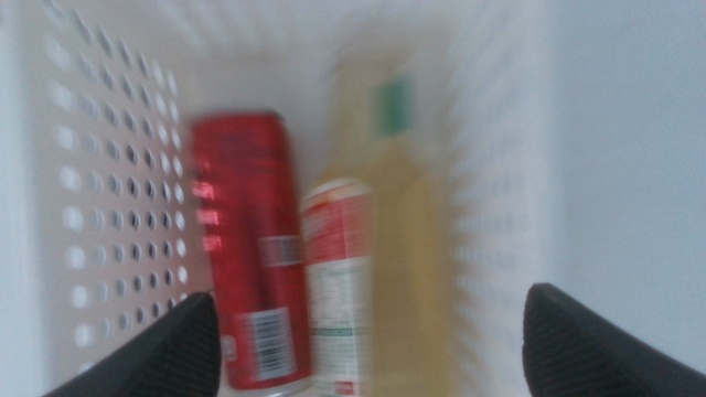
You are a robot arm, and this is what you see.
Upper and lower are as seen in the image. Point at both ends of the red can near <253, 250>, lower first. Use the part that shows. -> <268, 396> and <239, 112>
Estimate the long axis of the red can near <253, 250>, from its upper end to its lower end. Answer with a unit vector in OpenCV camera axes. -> [0.12, 0.99, -0.10]
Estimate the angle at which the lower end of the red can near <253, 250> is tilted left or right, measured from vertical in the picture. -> 6° right
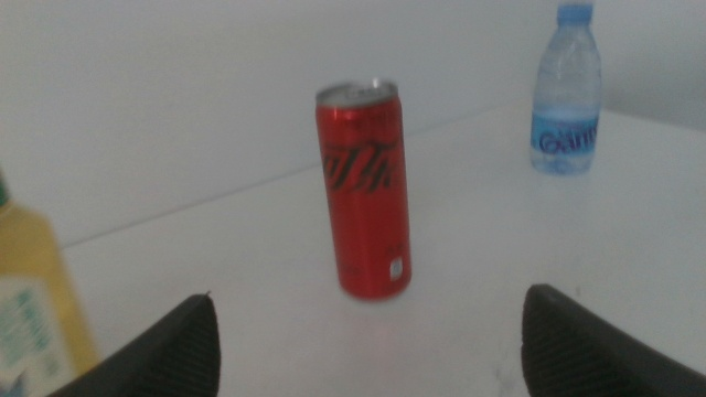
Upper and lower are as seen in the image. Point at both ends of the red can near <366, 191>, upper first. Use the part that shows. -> <356, 82> and <375, 299>
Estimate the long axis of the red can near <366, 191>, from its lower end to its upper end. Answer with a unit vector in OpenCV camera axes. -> [-0.09, -0.85, -0.52]
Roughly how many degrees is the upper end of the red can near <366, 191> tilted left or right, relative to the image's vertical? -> 5° left
